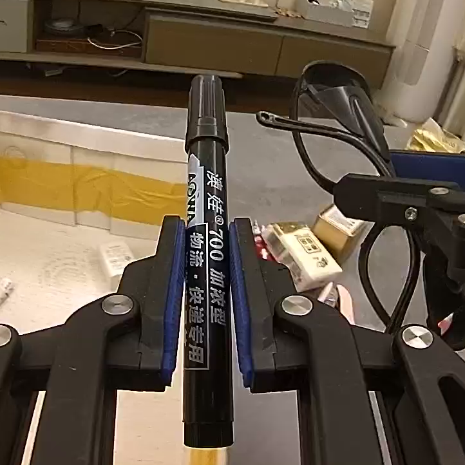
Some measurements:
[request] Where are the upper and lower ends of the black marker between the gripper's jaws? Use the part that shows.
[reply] (204, 75) and (208, 447)
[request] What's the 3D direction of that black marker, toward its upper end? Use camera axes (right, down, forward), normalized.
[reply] x=-0.04, y=-0.92, z=0.38
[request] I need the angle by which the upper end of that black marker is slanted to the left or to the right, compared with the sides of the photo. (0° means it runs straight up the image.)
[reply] To the left by 1°
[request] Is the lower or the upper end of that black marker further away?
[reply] The upper end
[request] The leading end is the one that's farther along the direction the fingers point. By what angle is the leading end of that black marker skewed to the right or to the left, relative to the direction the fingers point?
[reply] 0°
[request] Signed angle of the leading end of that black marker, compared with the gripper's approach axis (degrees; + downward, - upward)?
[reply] -36
